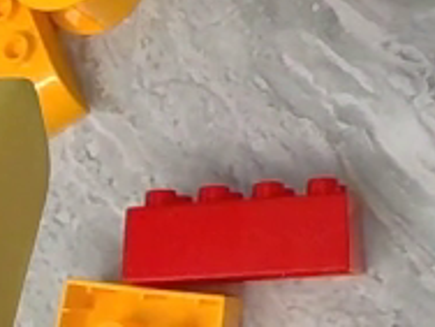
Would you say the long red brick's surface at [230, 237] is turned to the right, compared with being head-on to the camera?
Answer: No.
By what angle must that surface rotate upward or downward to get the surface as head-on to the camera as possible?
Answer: Turn it 4 degrees down.
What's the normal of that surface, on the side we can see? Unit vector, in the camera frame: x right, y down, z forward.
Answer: x=-0.28, y=-0.13, z=-0.95
